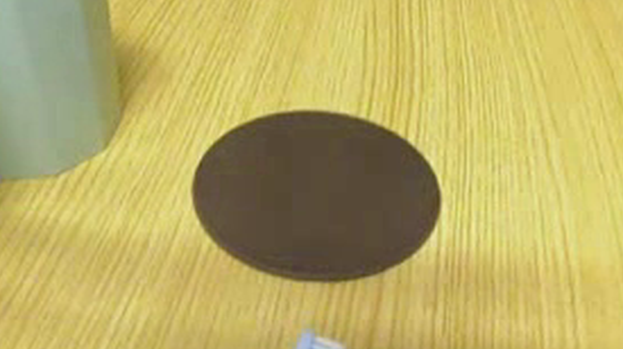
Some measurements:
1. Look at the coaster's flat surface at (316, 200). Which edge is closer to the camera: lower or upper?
The lower edge
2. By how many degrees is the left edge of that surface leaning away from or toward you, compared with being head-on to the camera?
7° toward me
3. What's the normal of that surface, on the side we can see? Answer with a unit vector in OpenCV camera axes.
[0.08, -0.71, -0.70]
